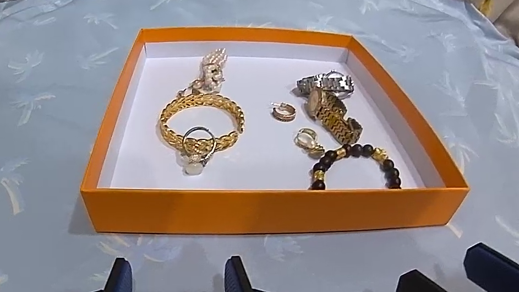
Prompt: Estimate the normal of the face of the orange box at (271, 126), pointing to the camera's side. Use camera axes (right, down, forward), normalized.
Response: [0.11, -0.76, -0.64]

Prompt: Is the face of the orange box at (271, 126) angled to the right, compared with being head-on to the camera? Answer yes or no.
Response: yes

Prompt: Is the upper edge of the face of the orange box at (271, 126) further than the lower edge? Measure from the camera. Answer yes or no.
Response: yes

